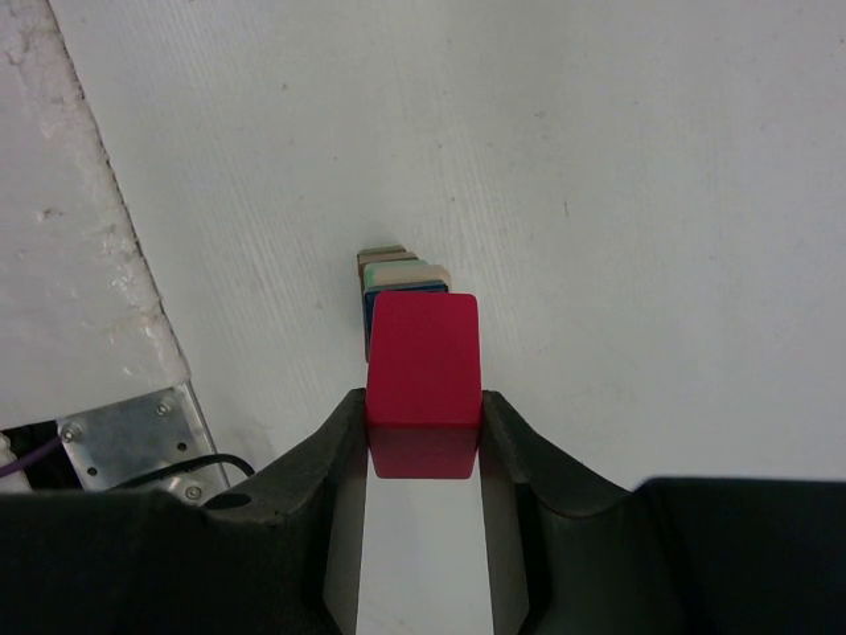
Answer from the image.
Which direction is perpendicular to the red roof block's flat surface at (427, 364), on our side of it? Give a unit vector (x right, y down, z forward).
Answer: x=0.02, y=-0.50, z=-0.87
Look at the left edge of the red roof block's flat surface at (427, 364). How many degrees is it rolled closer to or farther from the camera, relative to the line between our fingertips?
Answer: 2° closer
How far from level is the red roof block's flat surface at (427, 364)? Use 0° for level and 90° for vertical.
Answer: 42°
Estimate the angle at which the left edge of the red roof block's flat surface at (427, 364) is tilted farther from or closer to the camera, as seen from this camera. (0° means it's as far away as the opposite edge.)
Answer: 2° closer
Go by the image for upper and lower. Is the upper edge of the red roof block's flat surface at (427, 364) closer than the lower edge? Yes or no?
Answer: no
